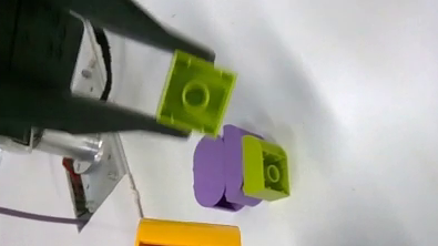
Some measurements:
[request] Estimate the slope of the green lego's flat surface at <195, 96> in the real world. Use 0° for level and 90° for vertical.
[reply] 62°.
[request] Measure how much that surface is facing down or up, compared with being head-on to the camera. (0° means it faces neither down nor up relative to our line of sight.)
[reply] Down by 2°.
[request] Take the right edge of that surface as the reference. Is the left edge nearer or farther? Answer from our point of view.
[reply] Nearer.
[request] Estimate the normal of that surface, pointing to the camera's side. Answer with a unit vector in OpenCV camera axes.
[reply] (0.20, 0.08, -0.98)
